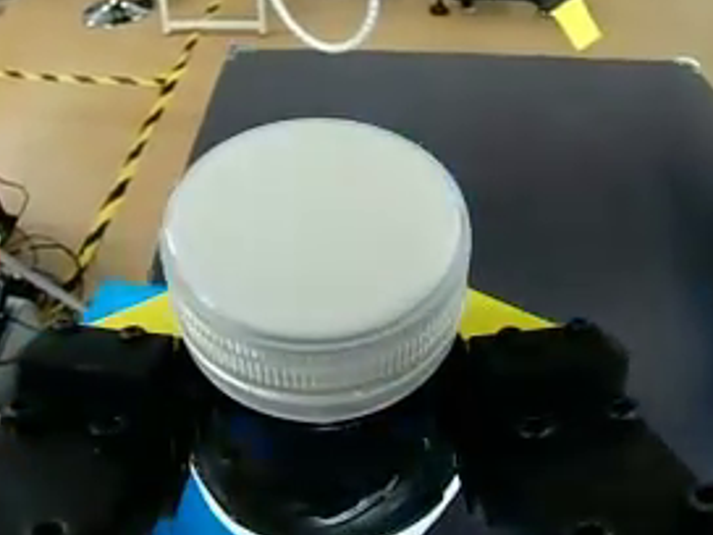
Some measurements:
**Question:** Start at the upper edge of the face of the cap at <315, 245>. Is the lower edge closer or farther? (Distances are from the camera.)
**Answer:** Closer.

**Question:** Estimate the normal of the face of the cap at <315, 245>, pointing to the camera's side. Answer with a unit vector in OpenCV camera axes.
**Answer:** (0.03, -0.51, -0.86)

